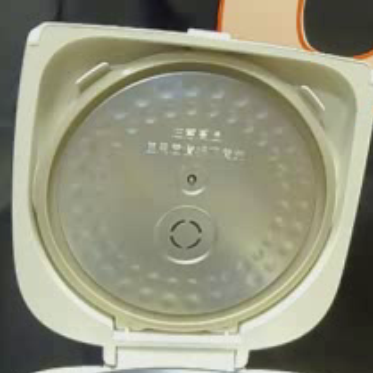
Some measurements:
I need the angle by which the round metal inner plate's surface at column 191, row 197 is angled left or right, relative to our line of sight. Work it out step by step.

Normal (right, down, forward): [0.13, 0.24, -0.96]
Result: 8° right.

